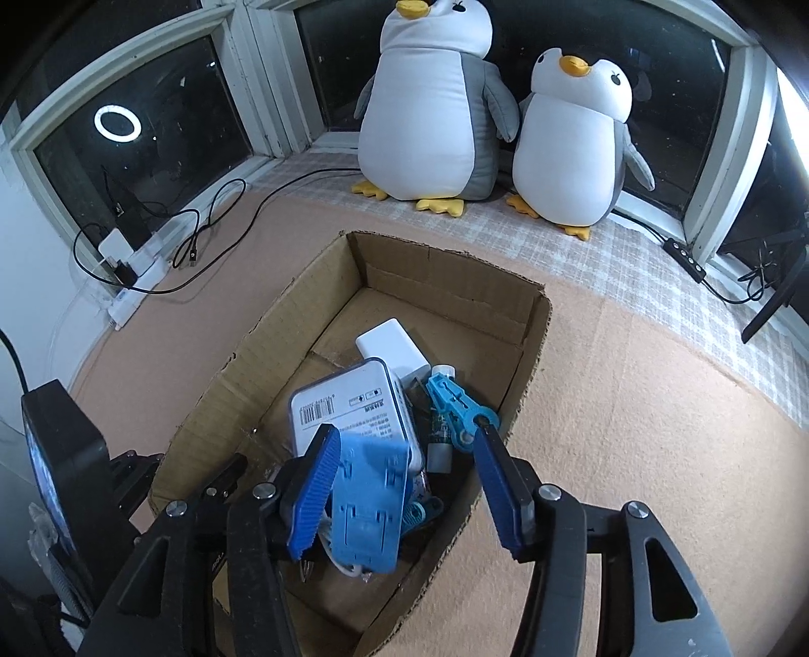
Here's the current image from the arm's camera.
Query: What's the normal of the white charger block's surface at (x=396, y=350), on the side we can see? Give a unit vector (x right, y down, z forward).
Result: x=-0.13, y=-0.59, z=-0.80
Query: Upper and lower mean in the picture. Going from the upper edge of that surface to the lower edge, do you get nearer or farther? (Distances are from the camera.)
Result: Nearer.
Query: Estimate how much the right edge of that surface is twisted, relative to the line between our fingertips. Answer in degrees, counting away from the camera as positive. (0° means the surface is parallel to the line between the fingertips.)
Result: -7
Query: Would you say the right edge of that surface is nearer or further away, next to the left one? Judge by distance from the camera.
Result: Nearer.
